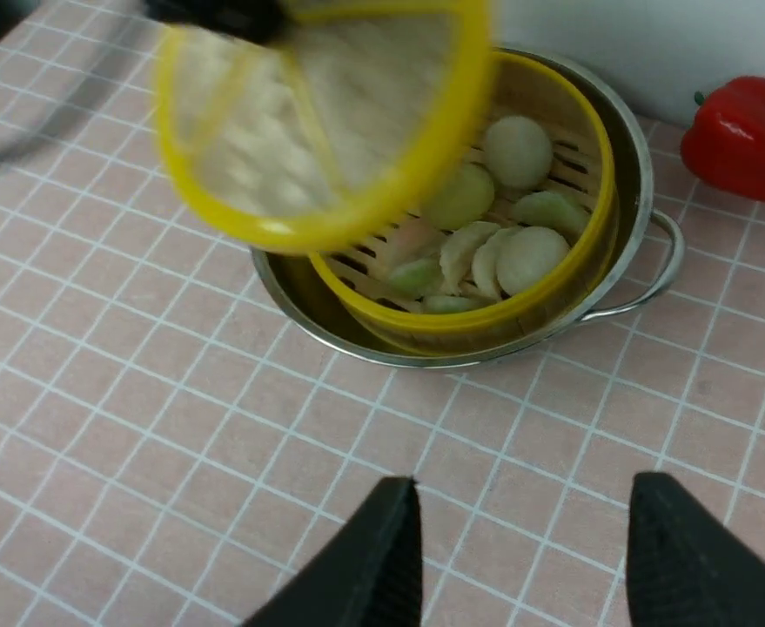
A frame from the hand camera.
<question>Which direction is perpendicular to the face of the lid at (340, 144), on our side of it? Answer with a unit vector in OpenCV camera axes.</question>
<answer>[-0.49, -0.18, -0.85]</answer>
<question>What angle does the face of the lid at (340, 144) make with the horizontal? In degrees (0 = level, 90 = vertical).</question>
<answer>23 degrees</answer>
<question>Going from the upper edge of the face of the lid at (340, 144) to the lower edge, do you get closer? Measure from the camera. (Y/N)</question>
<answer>Y</answer>
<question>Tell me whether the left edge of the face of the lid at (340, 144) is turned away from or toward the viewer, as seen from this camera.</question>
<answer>Away from the viewer</answer>
